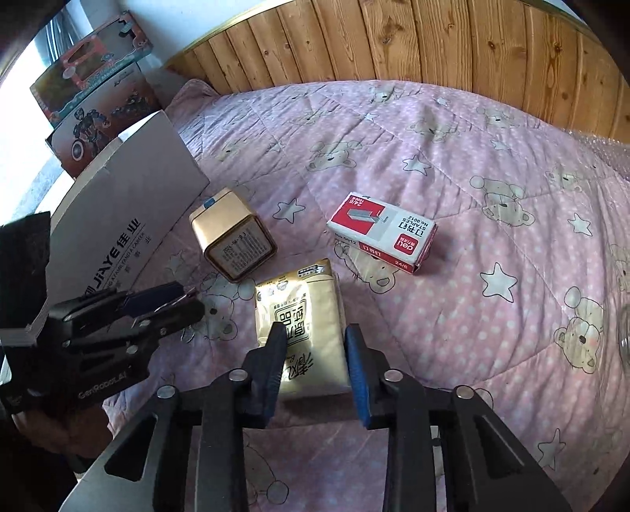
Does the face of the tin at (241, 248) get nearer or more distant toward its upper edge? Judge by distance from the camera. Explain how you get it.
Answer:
Normal (right, down, forward): x=0.58, y=0.57, z=-0.58
Result: nearer
